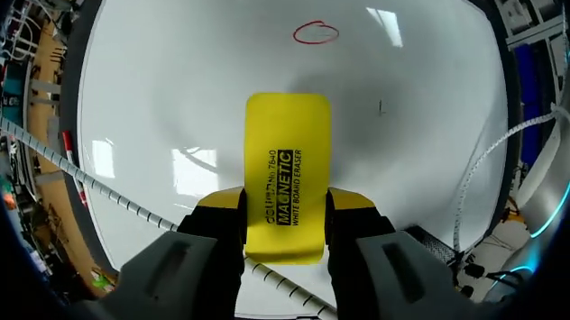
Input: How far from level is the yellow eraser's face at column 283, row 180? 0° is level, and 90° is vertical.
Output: 7 deg.
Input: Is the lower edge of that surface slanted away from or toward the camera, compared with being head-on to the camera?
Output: Away.
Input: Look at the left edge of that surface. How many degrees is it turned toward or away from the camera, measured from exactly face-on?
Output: Away by 3 deg.
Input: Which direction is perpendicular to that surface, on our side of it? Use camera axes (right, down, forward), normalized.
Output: [-0.04, 0.11, -0.99]
